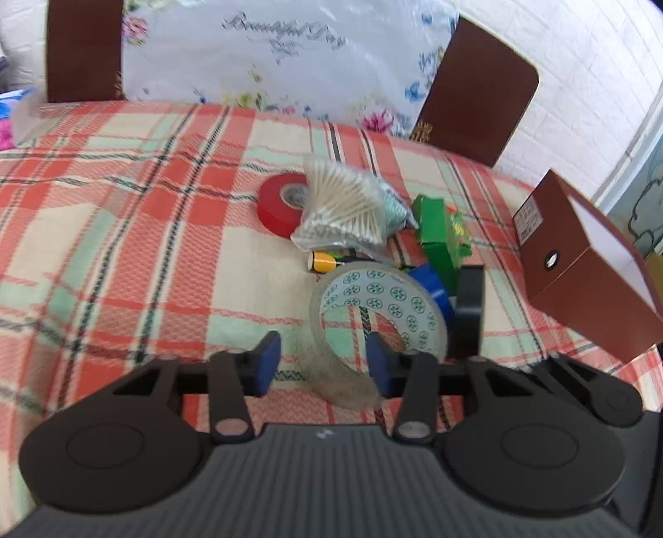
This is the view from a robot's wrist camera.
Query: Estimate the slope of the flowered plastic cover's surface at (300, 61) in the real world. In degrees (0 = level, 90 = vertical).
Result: 87 degrees
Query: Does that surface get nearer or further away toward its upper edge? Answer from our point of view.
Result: Nearer
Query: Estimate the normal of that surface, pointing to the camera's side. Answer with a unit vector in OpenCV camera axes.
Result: x=0.13, y=0.77, z=-0.63
